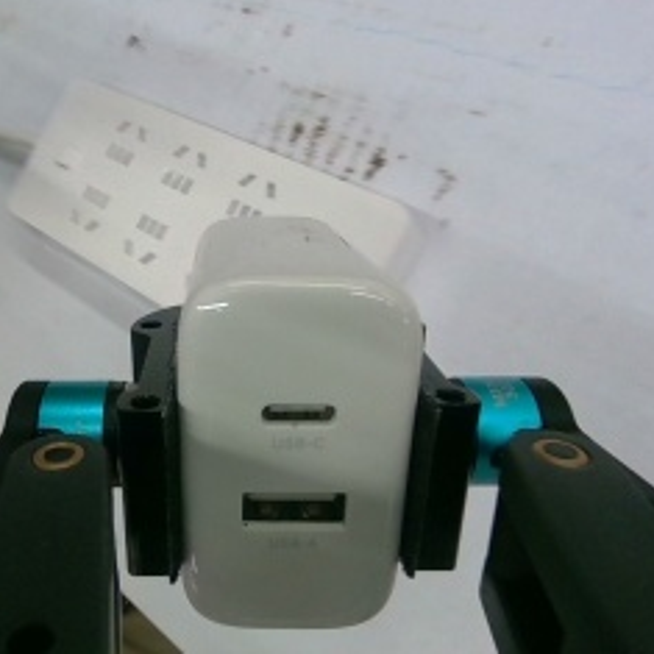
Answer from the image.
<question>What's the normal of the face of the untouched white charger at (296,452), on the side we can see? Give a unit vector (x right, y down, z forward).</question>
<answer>x=0.16, y=0.30, z=-0.94</answer>
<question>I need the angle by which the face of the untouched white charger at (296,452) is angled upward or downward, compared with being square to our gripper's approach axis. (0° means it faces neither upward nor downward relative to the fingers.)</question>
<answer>Up by 1°</answer>
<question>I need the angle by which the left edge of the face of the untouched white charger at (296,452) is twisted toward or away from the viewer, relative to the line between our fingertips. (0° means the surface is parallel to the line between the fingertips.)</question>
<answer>Away by 2°</answer>
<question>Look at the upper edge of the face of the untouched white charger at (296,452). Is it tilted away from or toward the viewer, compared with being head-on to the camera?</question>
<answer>Toward</answer>
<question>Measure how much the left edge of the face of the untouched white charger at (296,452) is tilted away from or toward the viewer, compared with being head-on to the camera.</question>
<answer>Toward by 7°</answer>
